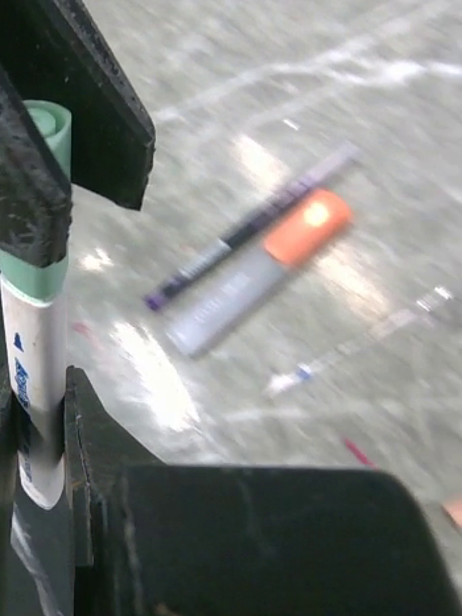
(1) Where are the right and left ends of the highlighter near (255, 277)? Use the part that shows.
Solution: (340, 198) and (178, 348)
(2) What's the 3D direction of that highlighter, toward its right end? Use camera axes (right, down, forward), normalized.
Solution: [0.72, -0.69, -0.10]
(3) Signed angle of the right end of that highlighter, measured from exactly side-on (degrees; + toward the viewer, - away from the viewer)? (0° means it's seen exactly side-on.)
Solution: 2
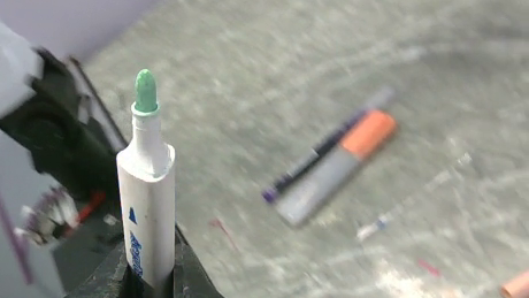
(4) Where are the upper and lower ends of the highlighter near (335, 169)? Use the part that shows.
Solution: (389, 115) and (285, 219)
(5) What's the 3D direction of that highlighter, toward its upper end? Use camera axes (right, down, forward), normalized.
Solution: [0.69, -0.71, 0.15]
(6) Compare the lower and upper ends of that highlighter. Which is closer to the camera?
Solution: Lower.
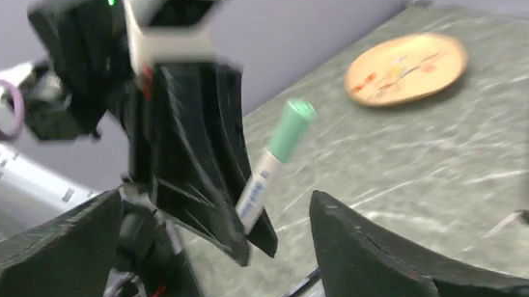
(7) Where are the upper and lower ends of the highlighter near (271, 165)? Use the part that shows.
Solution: (308, 102) and (235, 227)
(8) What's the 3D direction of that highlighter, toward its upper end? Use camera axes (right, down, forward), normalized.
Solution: [0.37, -0.69, -0.62]
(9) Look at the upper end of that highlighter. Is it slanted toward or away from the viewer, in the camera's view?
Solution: Toward.
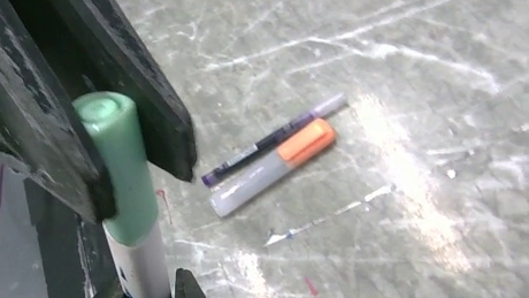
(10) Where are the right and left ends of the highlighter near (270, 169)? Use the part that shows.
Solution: (330, 126) and (214, 210)
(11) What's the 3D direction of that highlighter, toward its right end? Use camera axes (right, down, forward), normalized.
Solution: [0.80, -0.59, -0.12]
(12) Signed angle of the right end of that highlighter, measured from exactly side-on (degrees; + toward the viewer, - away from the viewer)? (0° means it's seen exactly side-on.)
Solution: 8
